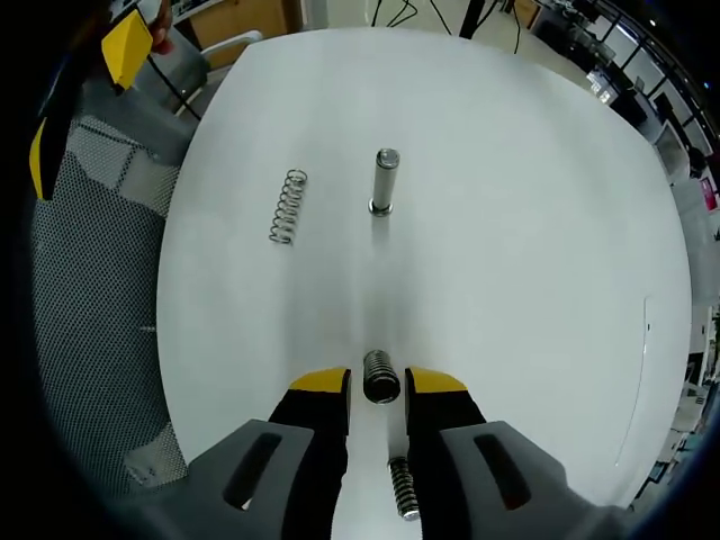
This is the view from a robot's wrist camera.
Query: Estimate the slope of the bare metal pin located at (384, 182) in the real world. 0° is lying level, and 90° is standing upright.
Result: 89°
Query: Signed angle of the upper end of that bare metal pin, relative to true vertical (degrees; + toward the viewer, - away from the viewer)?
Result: -1
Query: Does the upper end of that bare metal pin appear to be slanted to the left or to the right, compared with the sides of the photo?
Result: Right
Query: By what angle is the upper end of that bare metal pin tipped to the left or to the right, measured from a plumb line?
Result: 0°
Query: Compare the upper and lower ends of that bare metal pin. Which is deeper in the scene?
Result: Lower
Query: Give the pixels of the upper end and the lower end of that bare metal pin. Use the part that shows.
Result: (389, 148) and (378, 215)
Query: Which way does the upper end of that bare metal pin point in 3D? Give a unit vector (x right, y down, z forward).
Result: (0.00, -0.22, -0.98)
